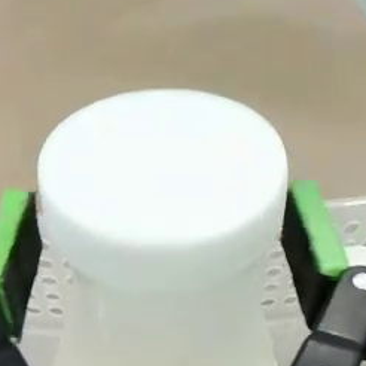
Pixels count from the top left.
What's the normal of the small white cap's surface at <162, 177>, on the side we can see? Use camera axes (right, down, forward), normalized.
[0.00, -0.72, -0.70]
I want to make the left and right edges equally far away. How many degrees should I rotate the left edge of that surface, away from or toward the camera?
turn it 2° toward the camera
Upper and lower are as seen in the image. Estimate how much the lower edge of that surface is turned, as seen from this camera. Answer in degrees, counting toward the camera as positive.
47
